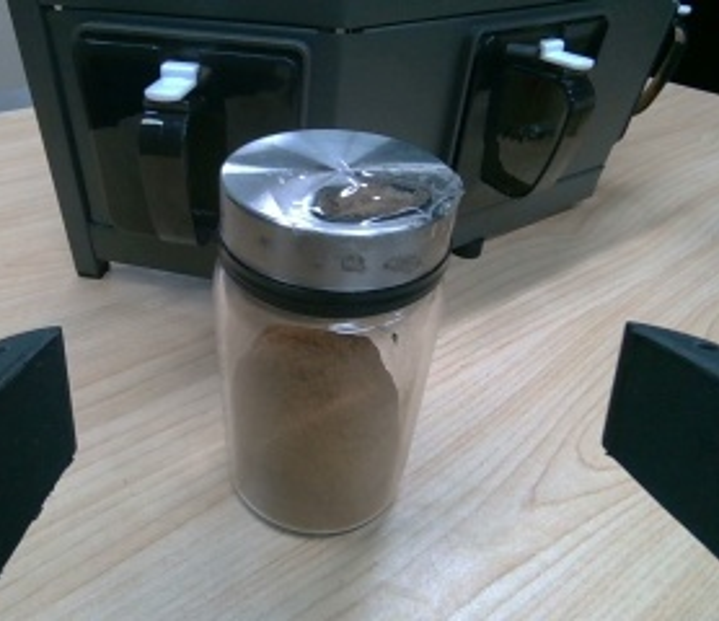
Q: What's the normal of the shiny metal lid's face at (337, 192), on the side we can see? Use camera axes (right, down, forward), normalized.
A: (0.11, -0.75, -0.66)
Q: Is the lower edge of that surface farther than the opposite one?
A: no
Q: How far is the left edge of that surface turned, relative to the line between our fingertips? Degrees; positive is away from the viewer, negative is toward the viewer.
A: -1
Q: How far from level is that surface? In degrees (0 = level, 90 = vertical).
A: 5 deg
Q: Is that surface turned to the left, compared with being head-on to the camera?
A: no
